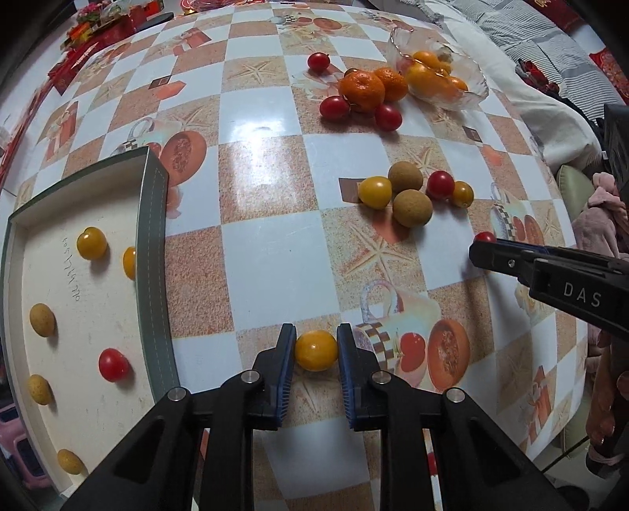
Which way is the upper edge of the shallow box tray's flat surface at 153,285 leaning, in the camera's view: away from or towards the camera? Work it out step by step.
Normal (right, down, forward): x=0.98, y=-0.12, z=0.18
Result: Away from the camera
